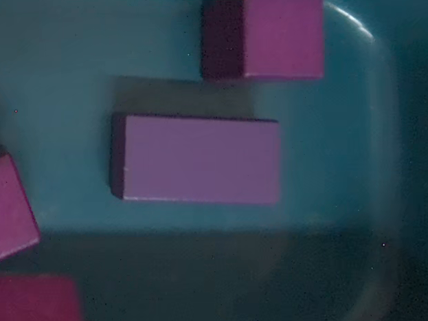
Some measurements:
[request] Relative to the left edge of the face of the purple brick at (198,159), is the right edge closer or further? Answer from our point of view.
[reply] Further
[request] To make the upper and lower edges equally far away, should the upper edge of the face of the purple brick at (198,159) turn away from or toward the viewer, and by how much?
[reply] Turn it 6° away from the viewer
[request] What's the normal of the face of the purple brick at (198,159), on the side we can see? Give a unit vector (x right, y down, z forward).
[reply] [0.48, 0.09, -0.87]
